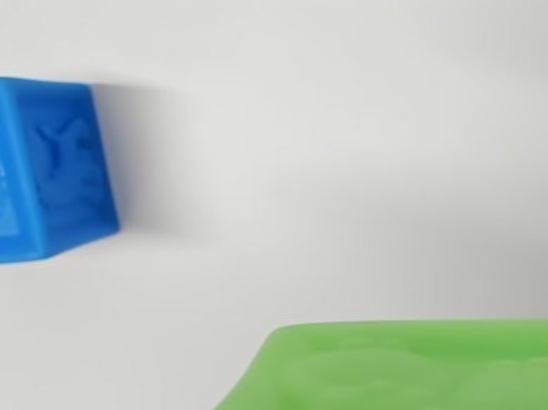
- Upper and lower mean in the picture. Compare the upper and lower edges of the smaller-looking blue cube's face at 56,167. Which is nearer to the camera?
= Lower.
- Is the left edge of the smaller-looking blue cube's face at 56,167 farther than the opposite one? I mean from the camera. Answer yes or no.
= No.
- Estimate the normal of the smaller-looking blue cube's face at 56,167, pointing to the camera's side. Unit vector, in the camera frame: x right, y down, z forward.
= (0.97, -0.11, -0.23)
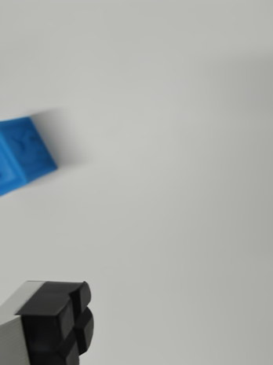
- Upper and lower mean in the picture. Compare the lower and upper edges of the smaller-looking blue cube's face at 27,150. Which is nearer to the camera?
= Lower.
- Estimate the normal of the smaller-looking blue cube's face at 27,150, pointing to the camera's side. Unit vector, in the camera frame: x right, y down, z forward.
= (0.85, -0.40, -0.35)
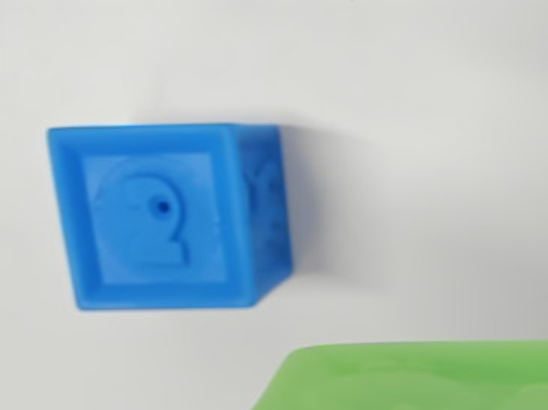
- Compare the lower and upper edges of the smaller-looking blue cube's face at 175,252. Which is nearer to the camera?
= Upper.
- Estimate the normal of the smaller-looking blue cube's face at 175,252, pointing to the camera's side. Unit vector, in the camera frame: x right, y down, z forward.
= (-0.28, 0.08, -0.96)
